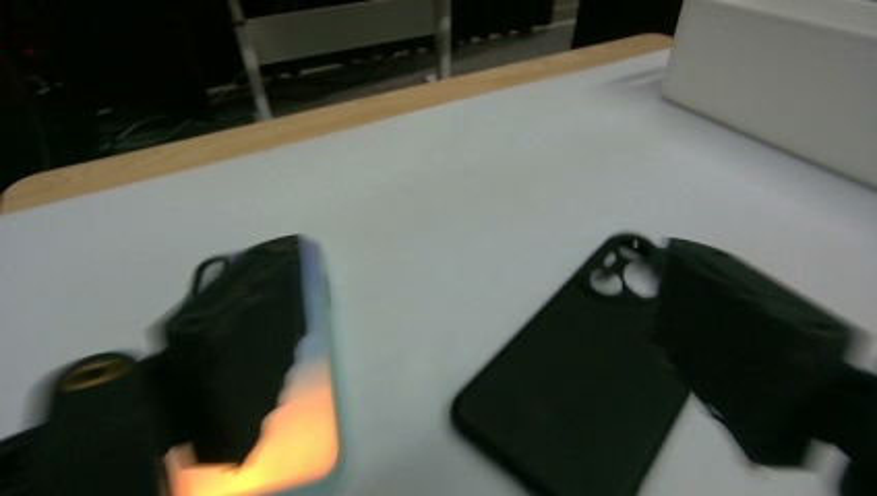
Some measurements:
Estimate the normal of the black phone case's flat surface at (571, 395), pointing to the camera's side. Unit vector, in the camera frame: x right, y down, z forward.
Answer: [0.00, -0.74, -0.67]
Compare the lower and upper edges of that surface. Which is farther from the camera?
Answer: Upper
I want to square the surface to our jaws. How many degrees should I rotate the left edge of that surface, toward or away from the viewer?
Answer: 0 deg
